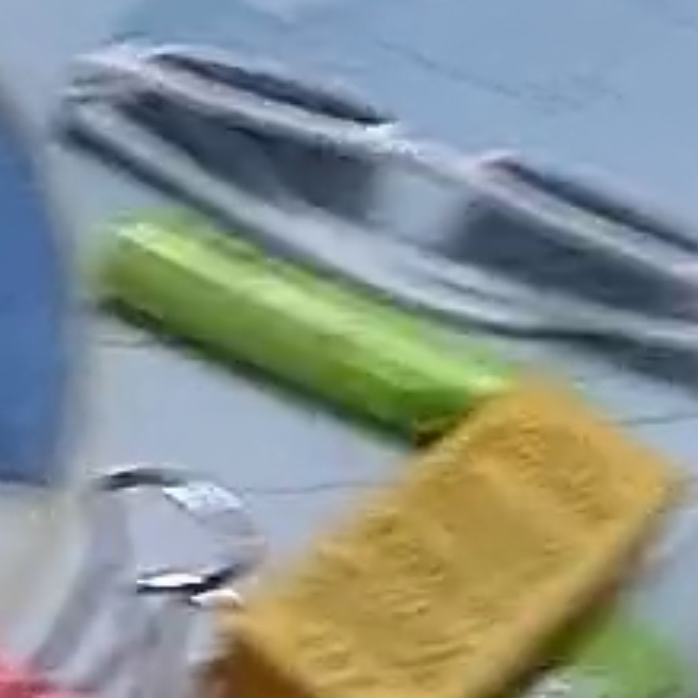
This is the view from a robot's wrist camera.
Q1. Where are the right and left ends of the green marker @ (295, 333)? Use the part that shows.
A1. (500, 422) and (91, 242)

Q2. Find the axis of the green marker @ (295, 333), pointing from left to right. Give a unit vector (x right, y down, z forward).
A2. x=0.91, y=0.40, z=-0.06

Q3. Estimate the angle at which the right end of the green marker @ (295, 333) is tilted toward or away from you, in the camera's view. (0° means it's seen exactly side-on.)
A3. toward me by 5 degrees

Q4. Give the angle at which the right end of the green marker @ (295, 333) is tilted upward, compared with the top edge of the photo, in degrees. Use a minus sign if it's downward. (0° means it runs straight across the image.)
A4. -24

